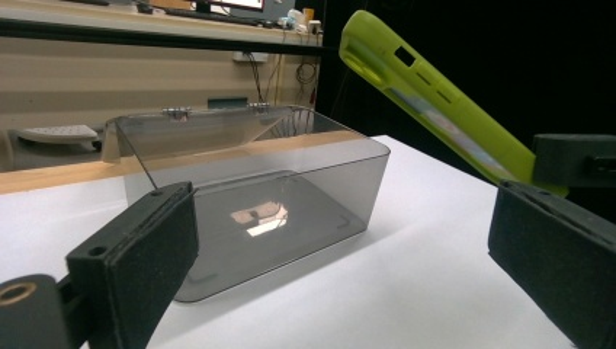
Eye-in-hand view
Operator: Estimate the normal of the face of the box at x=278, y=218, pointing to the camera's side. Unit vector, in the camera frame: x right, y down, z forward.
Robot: x=0.60, y=0.45, z=-0.67
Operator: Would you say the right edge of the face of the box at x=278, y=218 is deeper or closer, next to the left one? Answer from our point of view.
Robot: deeper
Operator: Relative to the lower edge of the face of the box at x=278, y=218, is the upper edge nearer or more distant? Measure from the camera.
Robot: nearer
